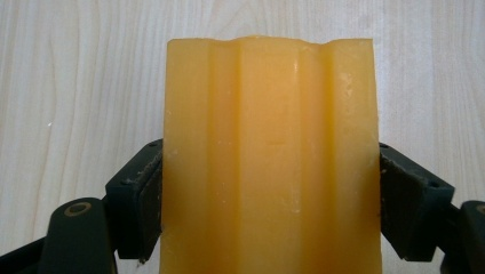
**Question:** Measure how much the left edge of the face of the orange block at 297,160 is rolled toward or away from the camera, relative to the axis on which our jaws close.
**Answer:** toward the camera by 4°

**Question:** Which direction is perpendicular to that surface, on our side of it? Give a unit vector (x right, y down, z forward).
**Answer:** x=0.07, y=-0.04, z=-1.00

